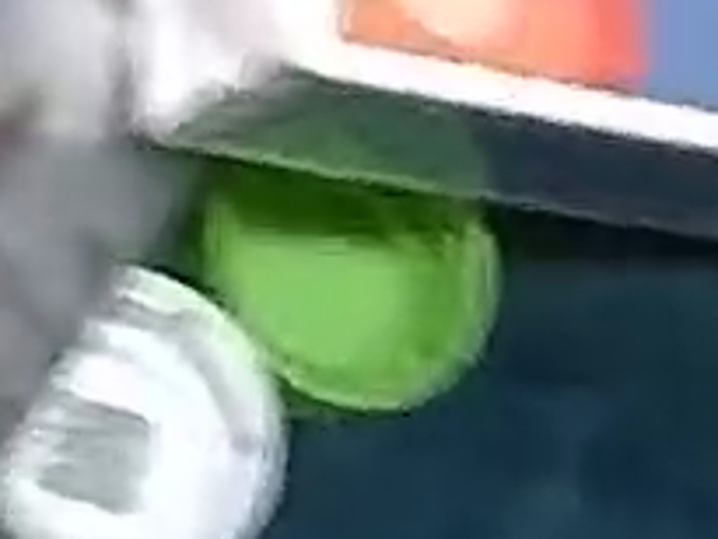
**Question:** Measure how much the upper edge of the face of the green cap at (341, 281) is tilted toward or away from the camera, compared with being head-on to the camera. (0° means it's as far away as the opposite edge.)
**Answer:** 6° toward

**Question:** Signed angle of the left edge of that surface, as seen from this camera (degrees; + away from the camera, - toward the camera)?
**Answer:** -26

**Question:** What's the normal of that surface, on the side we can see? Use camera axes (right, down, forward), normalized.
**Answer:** [0.45, 0.09, -0.89]

